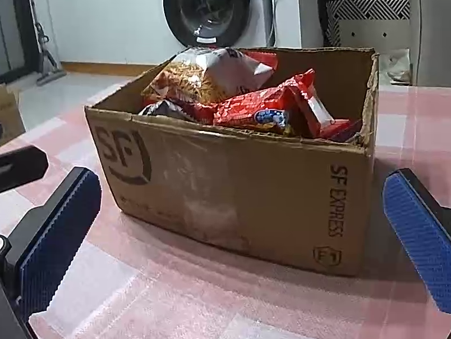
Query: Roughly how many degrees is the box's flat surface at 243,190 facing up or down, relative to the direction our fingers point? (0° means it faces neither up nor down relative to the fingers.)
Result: Down by 9 deg
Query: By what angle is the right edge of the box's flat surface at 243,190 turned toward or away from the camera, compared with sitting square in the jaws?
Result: Toward by 26 deg
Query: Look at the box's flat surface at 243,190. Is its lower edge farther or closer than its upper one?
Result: Farther
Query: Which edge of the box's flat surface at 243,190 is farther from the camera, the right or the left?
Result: Left
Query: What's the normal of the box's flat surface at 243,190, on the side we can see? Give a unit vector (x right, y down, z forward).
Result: x=-0.47, y=0.56, z=-0.68
